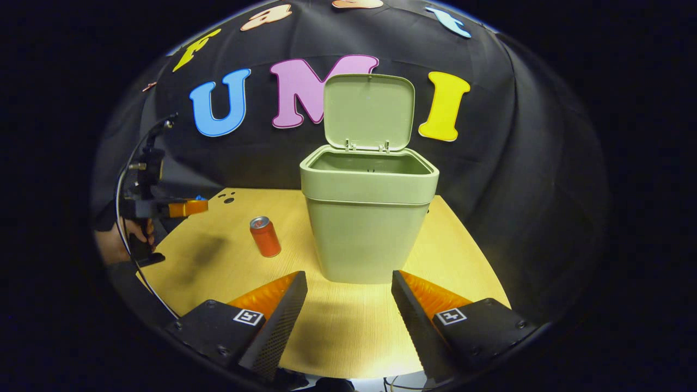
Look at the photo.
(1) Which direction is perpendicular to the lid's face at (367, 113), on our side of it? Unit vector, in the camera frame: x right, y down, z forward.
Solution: (-0.05, 0.53, -0.85)
